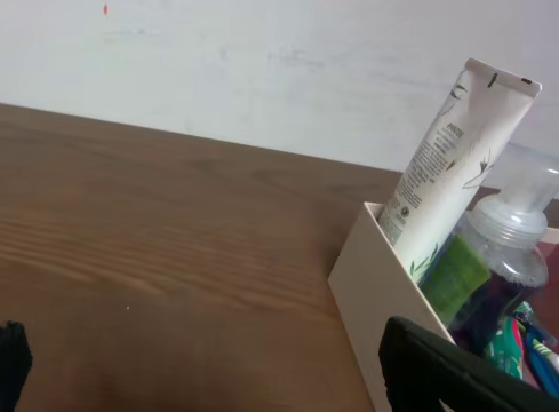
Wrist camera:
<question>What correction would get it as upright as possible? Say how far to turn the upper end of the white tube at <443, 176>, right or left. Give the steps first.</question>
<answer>Ends: upper <505, 65>; lower <391, 270>
Axis, lower to upper (right, down, forward): (0.31, -0.88, -0.37)
Up: (0.25, -0.83, -0.50)
Result: turn it 1° right</answer>
